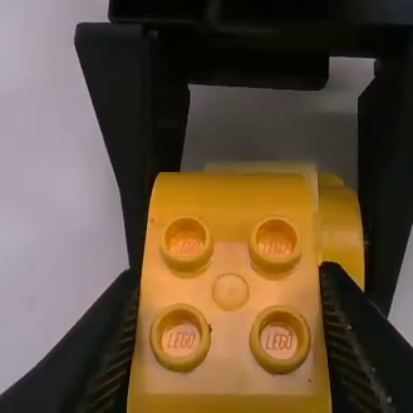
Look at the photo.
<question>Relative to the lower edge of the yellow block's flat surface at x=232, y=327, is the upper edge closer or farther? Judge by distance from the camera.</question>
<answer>Farther.</answer>
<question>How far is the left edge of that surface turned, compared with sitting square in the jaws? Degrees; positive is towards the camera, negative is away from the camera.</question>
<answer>1</answer>
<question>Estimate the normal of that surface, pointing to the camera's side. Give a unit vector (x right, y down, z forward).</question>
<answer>x=-0.03, y=-0.37, z=-0.93</answer>
